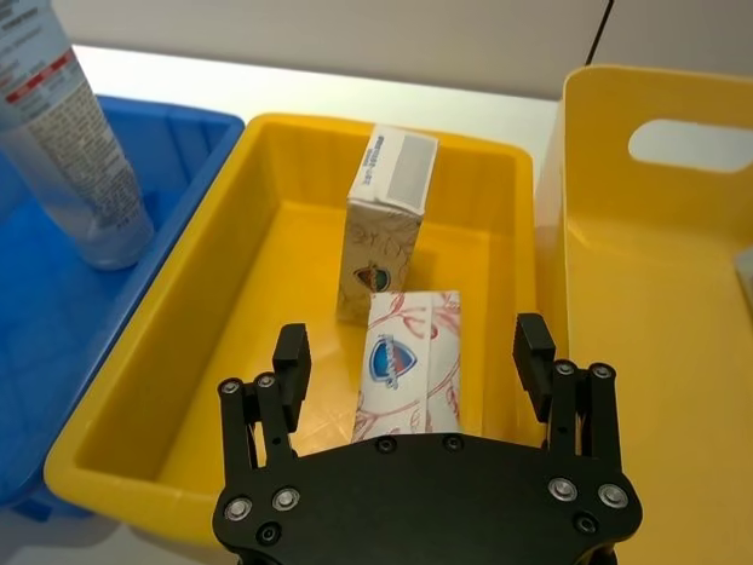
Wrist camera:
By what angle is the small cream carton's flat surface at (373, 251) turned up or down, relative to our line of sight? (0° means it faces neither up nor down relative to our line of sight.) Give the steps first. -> Normal (right, down, forward): [-0.26, 0.84, -0.48]
Result: down by 56°
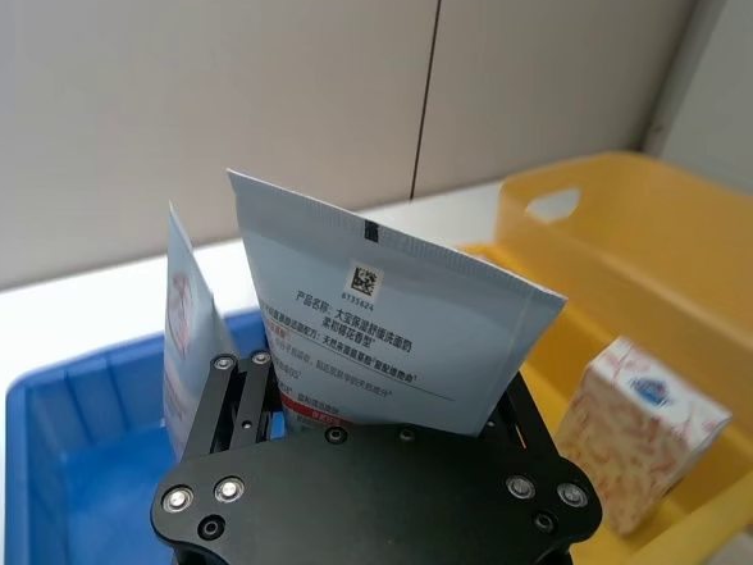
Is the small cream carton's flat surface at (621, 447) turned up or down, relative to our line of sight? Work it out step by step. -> Normal (right, down, forward): [-0.82, 0.34, -0.45]
Result: down
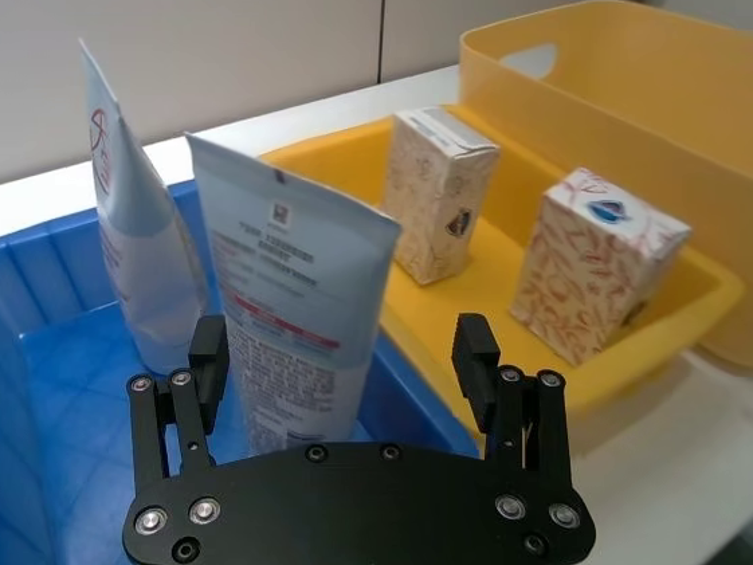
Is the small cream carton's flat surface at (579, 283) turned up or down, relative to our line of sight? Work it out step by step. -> Normal (right, down, forward): [-0.79, 0.45, -0.41]
Result: down
